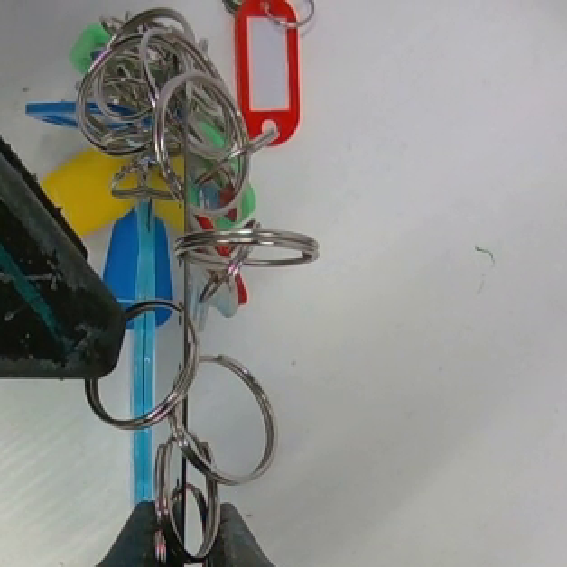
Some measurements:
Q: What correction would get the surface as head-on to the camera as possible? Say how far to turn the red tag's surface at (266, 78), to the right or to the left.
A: turn it to the left by 19 degrees
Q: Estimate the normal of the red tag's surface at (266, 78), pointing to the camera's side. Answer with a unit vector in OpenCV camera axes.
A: [0.35, -0.01, -0.94]
